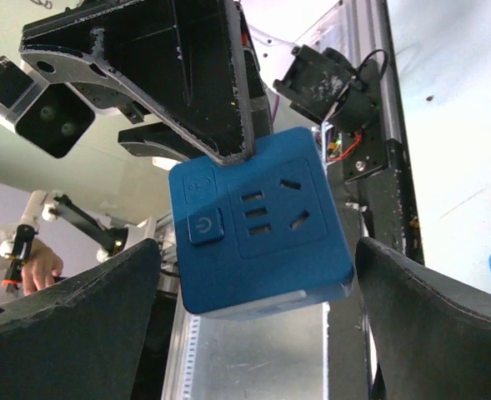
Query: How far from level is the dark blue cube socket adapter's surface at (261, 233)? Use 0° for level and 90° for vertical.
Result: 40 degrees.
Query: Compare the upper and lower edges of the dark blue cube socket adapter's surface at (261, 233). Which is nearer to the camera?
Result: Lower.
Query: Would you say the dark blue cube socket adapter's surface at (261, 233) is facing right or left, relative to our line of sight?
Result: Left.
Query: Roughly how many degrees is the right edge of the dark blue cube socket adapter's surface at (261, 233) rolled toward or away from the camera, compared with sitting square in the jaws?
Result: 12 degrees toward.
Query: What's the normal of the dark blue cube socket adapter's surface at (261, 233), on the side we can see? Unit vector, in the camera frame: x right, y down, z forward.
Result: [-0.25, -0.31, -0.92]
